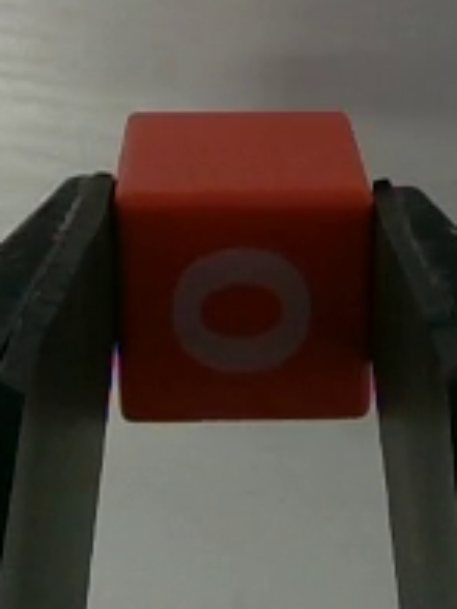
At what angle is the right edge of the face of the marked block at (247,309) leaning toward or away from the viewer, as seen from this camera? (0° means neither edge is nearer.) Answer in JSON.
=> {"direction": "away", "degrees": 1}
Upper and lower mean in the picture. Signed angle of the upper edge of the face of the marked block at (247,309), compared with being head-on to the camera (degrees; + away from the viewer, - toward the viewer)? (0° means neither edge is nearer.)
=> -27
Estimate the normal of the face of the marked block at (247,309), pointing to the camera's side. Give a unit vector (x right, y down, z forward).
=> x=-0.01, y=0.46, z=-0.89
